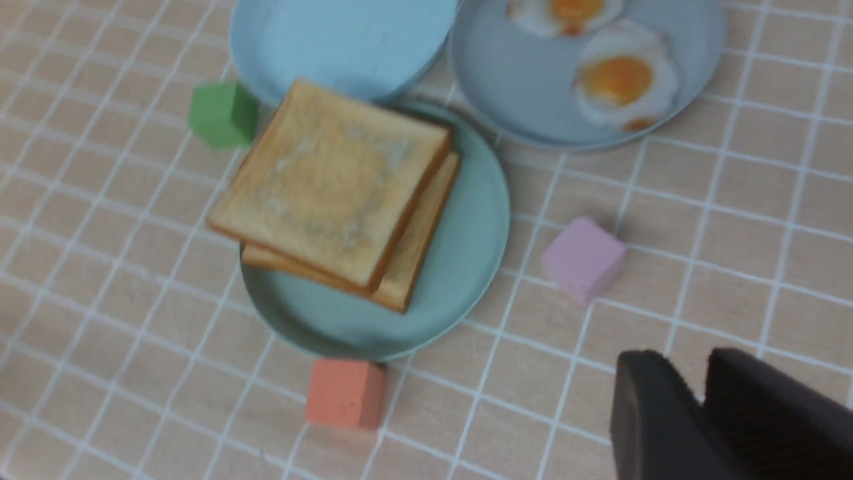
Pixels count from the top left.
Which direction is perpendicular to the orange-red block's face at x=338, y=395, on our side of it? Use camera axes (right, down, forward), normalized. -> [-0.21, -0.33, -0.92]
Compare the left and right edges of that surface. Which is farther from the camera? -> left
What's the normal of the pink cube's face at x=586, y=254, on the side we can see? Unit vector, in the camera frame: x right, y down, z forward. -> [-0.23, -0.37, -0.90]
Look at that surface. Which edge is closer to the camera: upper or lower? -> lower
